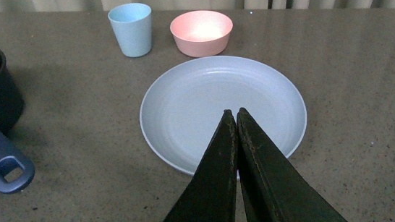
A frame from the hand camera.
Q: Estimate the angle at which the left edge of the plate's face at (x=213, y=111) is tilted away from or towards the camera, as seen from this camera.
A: away from the camera by 2°
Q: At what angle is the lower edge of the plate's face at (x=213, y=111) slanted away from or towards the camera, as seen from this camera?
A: towards the camera by 42°
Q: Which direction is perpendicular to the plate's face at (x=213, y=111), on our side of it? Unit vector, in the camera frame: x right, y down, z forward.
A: x=-0.06, y=-0.68, z=-0.74
